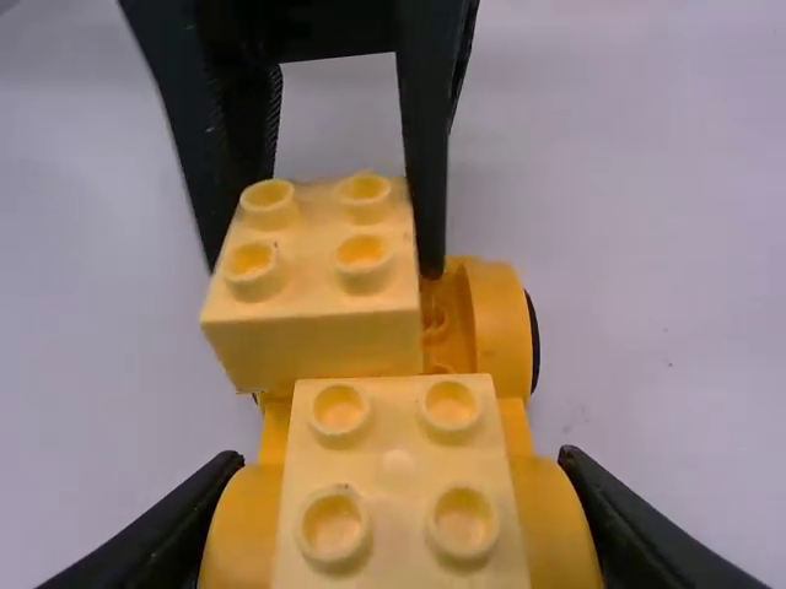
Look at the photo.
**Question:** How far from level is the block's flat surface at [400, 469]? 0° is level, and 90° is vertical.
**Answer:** 1°

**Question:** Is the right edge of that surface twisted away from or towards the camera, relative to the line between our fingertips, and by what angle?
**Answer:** 1° towards

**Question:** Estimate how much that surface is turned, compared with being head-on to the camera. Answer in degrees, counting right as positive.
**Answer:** -1

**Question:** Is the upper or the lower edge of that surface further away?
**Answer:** upper

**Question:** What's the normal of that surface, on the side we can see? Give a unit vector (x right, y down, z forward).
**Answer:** (-0.03, -0.67, -0.74)

